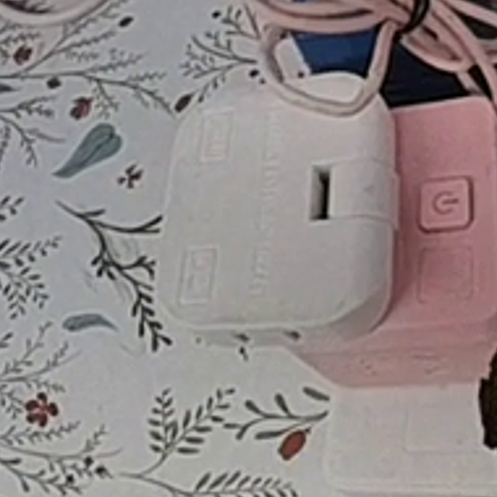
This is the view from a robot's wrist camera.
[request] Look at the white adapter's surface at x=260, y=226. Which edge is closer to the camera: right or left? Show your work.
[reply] Normal (right, down, forward): [-0.38, -0.36, -0.85]
Result: right
